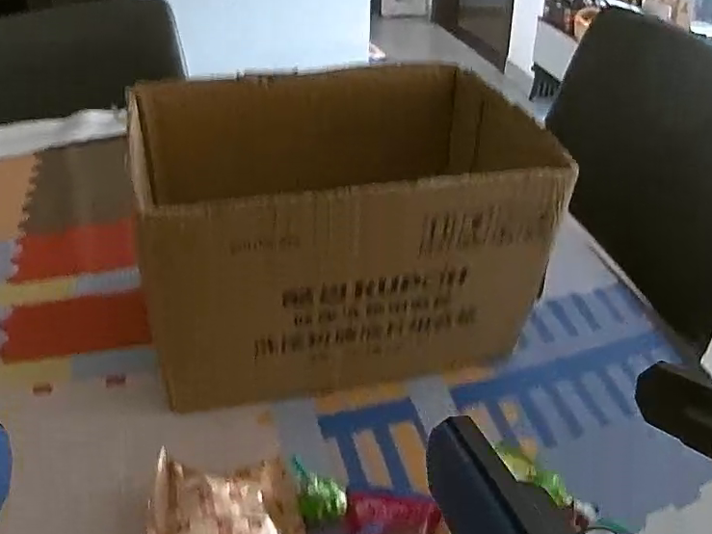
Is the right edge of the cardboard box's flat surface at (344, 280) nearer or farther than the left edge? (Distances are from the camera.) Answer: Farther.
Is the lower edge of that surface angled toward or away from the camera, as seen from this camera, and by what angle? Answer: Away by 44°.
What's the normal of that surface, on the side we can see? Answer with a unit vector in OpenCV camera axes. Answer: x=0.28, y=0.66, z=-0.70
